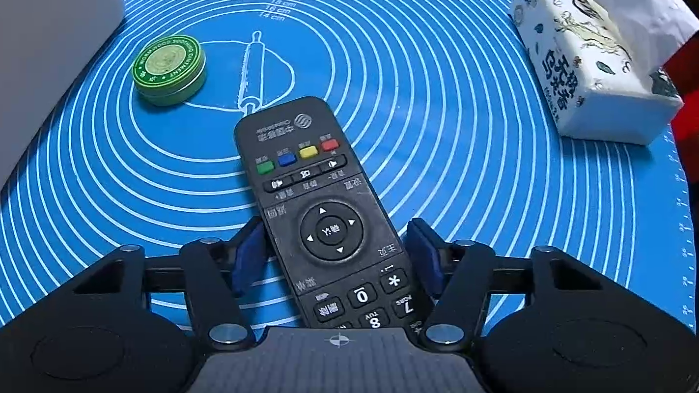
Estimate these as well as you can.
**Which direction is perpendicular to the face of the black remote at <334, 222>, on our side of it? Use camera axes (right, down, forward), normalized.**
(0.05, -0.41, -0.91)

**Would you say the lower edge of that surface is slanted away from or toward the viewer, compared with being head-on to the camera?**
toward

